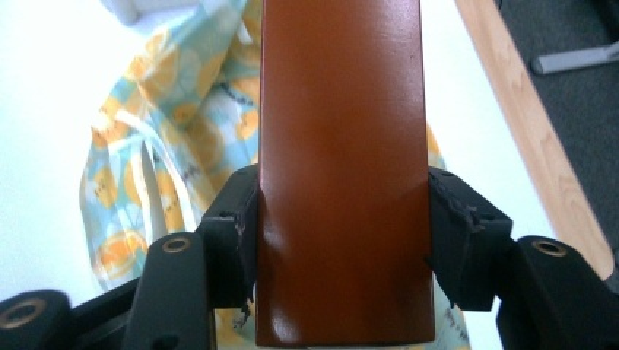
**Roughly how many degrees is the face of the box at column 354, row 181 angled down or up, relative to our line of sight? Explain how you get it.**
Normal (right, down, forward): [0.02, -0.13, -0.99]
Result: 7 deg up

